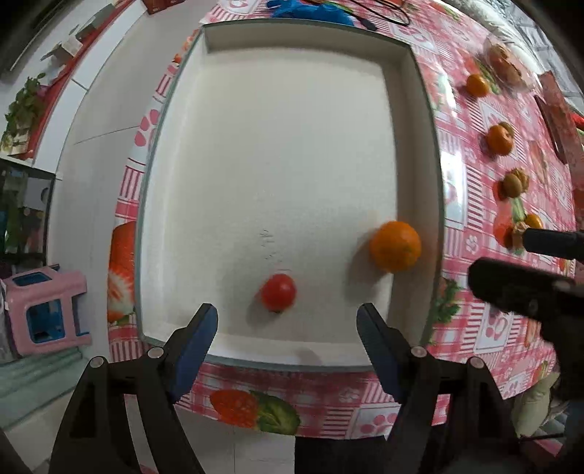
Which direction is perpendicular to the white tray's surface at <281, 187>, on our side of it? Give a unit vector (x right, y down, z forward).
(0.00, -0.05, -1.00)

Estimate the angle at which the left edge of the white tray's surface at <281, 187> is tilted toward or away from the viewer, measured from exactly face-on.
away by 3°

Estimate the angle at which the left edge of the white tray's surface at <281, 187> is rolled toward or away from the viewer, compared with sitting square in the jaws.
away by 2°

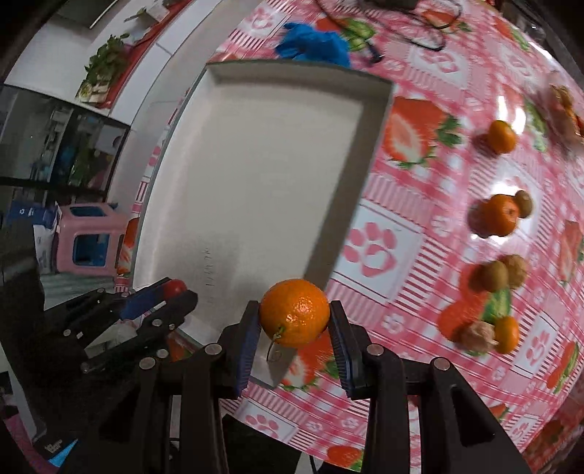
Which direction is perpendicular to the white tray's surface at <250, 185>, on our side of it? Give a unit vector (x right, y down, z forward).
(-0.28, -0.03, -0.96)

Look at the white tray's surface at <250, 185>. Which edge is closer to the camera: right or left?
right

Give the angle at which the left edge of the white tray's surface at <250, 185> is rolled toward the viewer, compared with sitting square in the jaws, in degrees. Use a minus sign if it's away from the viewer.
-16

